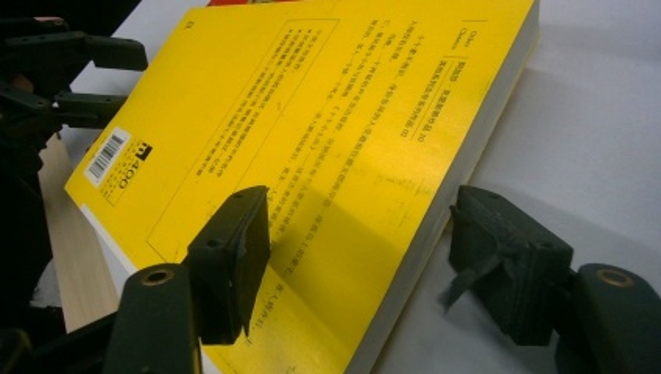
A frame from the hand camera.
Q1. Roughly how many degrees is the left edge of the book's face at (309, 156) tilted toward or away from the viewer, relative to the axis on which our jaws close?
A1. Away from the viewer by 28 degrees

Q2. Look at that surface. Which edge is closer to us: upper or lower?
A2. The lower edge

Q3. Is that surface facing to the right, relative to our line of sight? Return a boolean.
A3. False

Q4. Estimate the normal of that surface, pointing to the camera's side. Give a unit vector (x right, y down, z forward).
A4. [-0.46, -0.37, -0.81]

